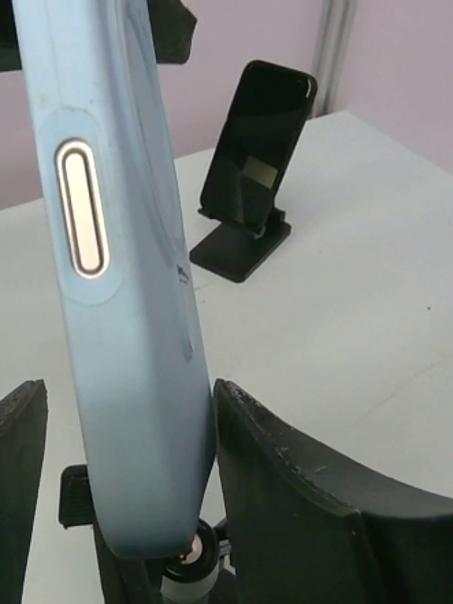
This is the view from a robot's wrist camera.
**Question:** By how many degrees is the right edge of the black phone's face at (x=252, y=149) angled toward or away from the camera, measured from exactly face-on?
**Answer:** 27° toward

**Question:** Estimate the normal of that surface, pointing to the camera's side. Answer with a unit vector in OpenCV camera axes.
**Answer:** x=-0.49, y=0.16, z=-0.86

